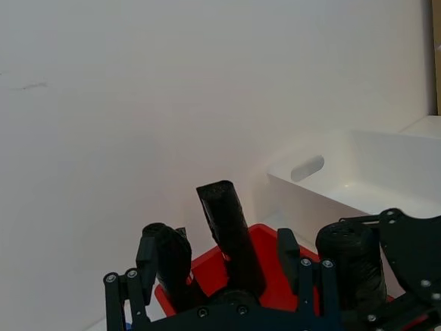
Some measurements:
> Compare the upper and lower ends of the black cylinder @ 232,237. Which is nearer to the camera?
Upper.
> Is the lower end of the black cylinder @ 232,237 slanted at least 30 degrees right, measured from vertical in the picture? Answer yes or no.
No.
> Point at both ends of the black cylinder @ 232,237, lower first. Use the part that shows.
254,298 and 212,182
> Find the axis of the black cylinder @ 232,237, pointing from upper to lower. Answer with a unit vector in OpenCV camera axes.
(0.31, 0.89, 0.33)
